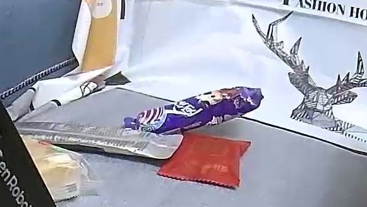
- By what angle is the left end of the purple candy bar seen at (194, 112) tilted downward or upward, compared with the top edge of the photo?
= Down by 13°.
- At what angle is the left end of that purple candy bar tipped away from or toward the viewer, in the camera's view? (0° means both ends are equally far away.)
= Toward by 3°.
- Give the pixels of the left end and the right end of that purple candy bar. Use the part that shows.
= (125, 129) and (263, 98)
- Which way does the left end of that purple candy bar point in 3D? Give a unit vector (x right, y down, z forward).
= (-0.97, 0.26, -0.03)
